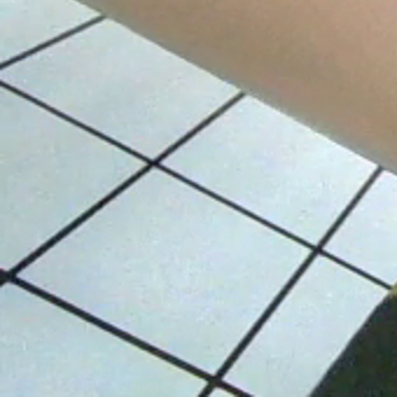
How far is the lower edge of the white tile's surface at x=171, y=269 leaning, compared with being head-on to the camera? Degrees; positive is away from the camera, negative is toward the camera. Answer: -46
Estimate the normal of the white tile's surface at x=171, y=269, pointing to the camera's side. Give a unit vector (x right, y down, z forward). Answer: (0.31, -0.72, -0.62)
